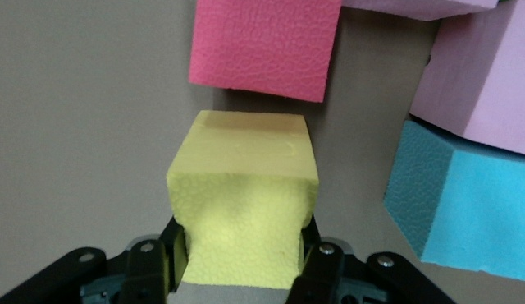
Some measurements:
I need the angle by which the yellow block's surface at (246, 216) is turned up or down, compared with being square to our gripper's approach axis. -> 17° down
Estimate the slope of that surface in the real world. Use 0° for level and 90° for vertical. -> 9°
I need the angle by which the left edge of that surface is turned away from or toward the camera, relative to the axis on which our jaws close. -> 2° away from the camera
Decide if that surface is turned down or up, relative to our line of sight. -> down
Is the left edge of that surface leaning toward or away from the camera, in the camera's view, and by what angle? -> 5° away from the camera
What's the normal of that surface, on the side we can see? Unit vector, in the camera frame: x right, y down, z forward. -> x=-0.03, y=0.48, z=-0.87
